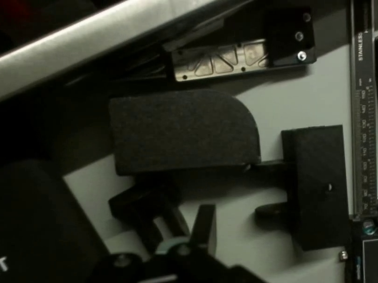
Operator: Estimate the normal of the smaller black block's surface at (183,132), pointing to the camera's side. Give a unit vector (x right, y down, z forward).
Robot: [-0.11, 0.01, -0.99]
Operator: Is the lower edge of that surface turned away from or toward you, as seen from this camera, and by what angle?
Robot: toward me by 1 deg
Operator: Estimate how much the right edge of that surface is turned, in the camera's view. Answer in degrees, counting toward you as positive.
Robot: 7
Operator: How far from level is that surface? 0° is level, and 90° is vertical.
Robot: 4 deg
